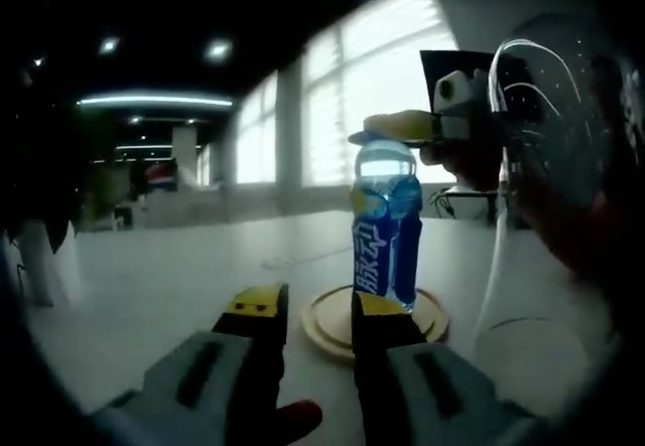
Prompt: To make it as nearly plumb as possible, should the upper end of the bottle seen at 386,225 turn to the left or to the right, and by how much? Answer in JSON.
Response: {"turn": "right", "degrees": 1}

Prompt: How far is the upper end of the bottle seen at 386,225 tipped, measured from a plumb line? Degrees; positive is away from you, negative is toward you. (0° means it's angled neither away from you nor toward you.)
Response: -1

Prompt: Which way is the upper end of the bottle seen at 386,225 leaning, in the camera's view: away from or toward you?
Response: Toward

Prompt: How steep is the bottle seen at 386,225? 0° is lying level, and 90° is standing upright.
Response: 89°

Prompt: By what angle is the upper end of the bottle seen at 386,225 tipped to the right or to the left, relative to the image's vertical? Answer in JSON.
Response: {"direction": "left", "degrees": 1}

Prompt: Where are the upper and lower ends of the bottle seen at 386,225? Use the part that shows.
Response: 382,140 and 384,310

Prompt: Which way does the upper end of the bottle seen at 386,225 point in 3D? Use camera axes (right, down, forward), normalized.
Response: x=-0.06, y=-0.98, z=-0.17

